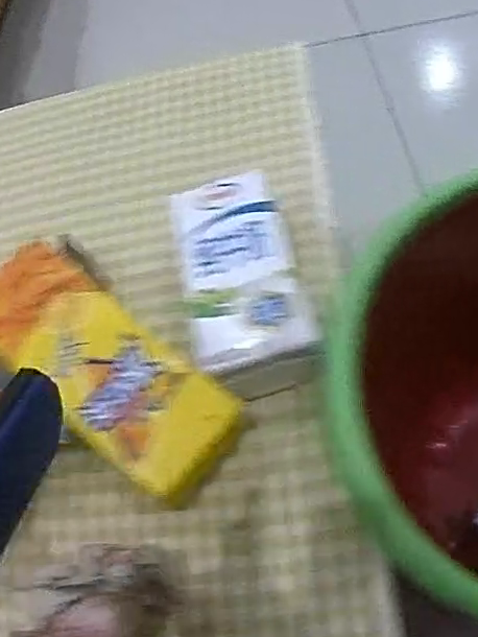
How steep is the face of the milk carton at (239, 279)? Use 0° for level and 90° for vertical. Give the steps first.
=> Normal (right, down, forward): x=-0.25, y=-0.48, z=-0.84
Up: x=-0.24, y=-0.48, z=-0.85
Result: 1 degree
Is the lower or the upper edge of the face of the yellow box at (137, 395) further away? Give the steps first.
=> Normal (right, down, forward): x=0.01, y=-0.38, z=-0.92
Result: the upper edge
